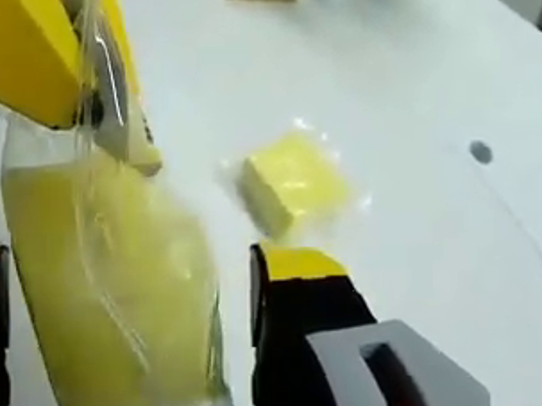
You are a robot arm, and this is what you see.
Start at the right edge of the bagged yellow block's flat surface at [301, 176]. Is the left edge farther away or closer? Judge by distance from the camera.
closer
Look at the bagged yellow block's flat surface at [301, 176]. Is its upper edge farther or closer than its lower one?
farther
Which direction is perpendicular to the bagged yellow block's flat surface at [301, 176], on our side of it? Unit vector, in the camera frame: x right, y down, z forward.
x=0.18, y=-0.53, z=-0.83
